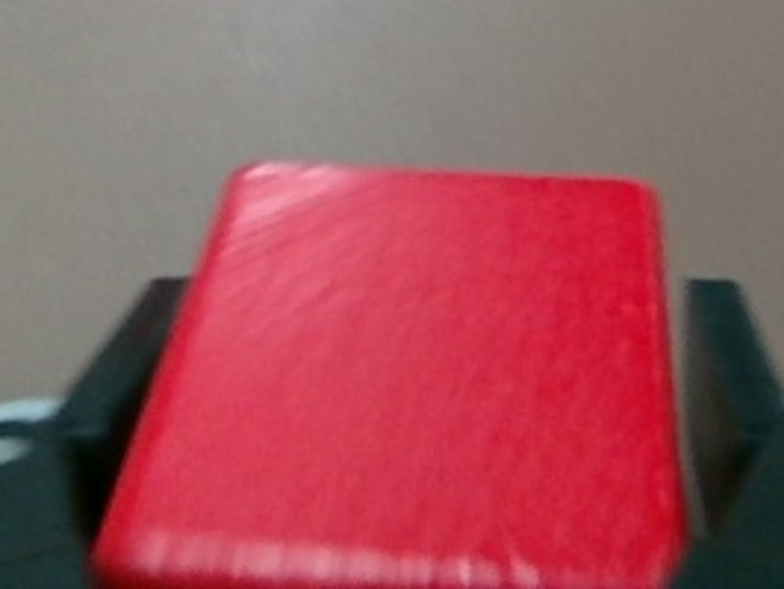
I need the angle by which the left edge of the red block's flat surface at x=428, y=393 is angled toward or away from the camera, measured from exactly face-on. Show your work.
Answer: Normal (right, down, forward): (-0.04, -0.68, -0.74)
Result: 2 deg away
